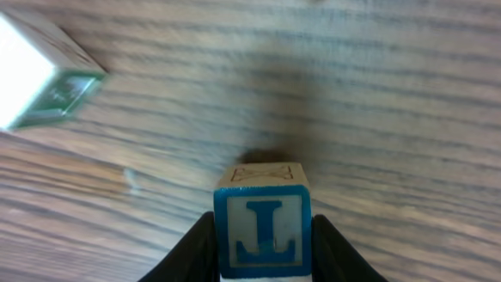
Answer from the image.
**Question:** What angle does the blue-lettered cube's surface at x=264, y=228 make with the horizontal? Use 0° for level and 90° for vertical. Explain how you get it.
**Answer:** Normal (right, down, forward): x=-0.07, y=0.04, z=-1.00
Up: x=-0.11, y=0.19, z=-0.98
Result: 9 degrees

